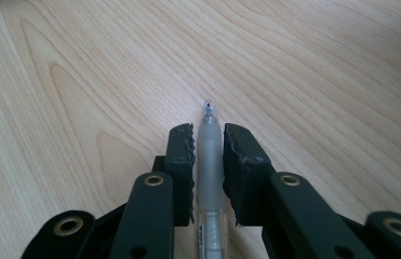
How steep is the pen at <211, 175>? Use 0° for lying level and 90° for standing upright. 0°
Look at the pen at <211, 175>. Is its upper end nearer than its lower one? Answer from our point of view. no
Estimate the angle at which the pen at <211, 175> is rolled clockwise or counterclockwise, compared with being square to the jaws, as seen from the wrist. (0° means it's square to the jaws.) 0°
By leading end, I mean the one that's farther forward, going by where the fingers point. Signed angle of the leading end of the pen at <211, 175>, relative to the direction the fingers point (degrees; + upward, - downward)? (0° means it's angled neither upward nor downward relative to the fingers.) 46
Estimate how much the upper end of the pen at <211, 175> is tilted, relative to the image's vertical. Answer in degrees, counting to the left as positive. 2
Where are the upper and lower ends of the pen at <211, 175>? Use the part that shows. <208, 100> and <214, 258>
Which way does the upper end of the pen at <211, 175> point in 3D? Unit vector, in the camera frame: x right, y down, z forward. x=-0.02, y=-0.89, z=0.45
